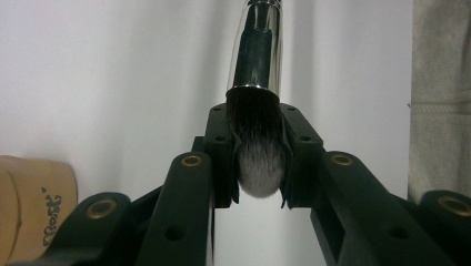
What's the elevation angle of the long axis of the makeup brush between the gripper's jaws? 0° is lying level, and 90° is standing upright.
4 degrees
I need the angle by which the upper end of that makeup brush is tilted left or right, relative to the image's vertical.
left by 2 degrees
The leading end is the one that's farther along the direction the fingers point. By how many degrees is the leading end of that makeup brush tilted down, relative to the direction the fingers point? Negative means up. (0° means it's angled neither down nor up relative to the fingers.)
-64
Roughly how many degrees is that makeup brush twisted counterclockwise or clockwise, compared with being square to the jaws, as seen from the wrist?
counterclockwise by 2 degrees
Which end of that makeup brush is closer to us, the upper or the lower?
lower
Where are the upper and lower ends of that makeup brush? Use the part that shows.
(252, 0) and (260, 197)
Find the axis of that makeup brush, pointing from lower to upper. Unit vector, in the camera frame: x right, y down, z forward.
x=-0.02, y=-0.99, z=0.14
